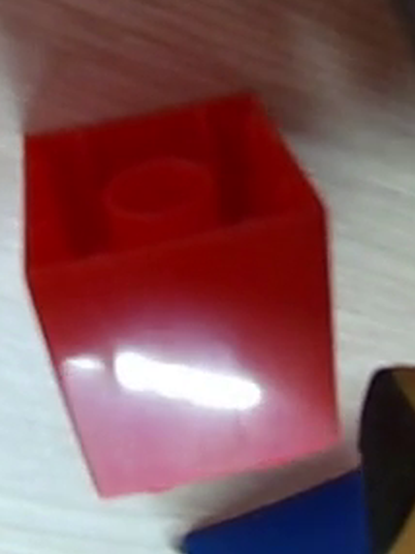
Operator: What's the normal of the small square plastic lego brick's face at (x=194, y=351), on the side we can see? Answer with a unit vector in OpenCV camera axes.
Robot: (0.19, 0.55, -0.81)
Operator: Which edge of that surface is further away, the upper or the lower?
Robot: Lower
